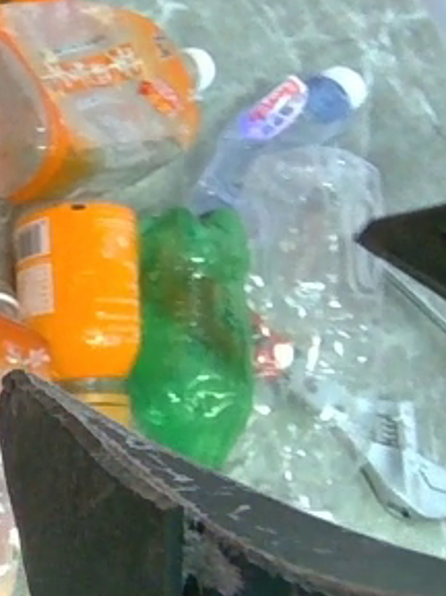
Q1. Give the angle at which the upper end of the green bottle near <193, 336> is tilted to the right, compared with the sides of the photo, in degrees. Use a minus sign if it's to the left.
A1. 2

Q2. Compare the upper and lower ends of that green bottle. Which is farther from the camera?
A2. upper

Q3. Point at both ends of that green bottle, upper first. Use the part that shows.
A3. <198, 209> and <187, 464>

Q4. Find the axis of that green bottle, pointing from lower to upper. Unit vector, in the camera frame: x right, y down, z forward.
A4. (0.03, -0.97, 0.22)

